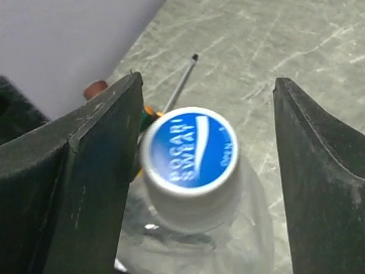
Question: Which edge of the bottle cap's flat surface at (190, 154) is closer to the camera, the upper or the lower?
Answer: The lower edge

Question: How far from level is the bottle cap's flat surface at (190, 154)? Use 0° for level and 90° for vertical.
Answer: 21 degrees

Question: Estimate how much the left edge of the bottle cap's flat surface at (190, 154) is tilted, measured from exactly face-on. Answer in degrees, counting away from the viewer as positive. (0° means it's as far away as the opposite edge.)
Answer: 7

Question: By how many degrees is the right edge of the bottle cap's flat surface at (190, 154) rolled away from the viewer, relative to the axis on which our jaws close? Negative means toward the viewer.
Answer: -3

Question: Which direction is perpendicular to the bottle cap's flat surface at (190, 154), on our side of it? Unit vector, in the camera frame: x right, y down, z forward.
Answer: (-0.13, -0.45, -0.89)

